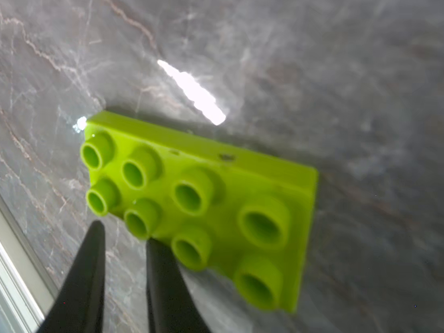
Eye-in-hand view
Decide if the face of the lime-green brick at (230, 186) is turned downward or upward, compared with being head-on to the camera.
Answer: Down
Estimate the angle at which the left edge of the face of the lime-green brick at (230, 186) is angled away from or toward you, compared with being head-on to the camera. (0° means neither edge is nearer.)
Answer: Away by 20°
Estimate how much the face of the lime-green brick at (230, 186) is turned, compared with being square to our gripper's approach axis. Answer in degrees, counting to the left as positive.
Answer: 35
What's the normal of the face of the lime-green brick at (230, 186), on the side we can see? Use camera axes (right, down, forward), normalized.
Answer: [-0.31, 0.47, -0.83]
